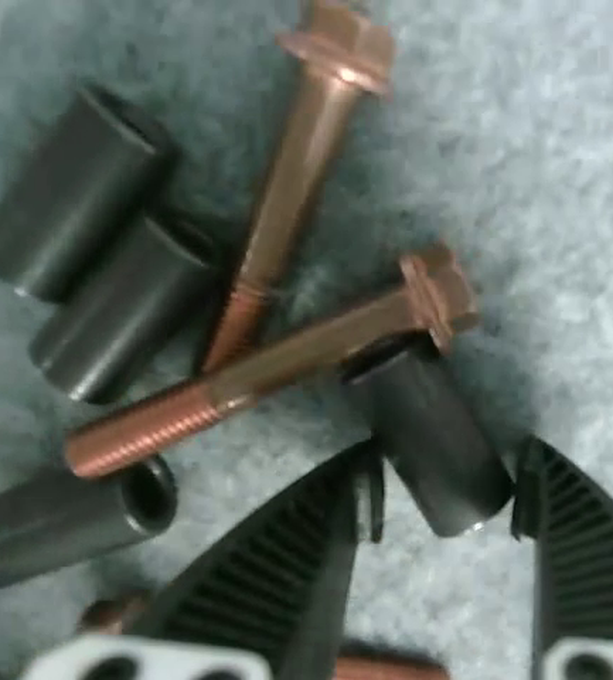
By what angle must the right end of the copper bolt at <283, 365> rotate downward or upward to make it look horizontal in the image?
turn it downward by 24 degrees

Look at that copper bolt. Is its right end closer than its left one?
yes

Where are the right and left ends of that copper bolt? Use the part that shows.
<468, 282> and <68, 462>

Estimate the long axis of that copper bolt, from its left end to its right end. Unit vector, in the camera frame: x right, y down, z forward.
[0.89, -0.41, -0.20]

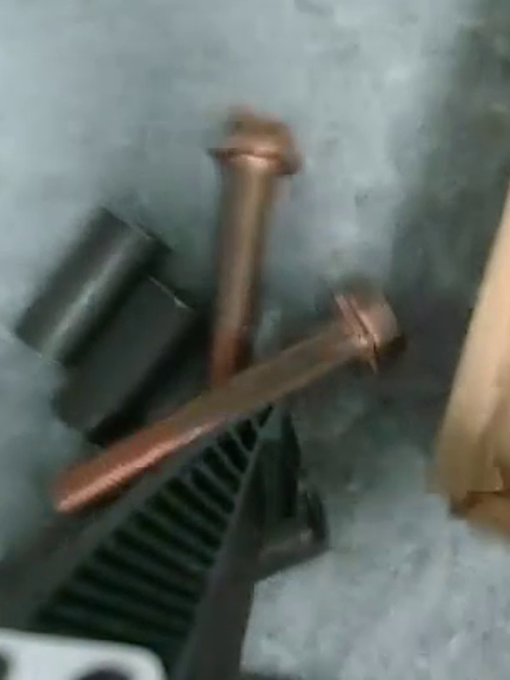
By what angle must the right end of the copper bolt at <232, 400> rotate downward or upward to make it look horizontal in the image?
turn it downward by 29 degrees

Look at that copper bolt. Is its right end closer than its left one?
yes

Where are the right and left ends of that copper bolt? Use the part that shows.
<393, 312> and <52, 499>

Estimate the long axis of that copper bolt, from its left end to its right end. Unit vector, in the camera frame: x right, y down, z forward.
[0.87, -0.47, -0.10]

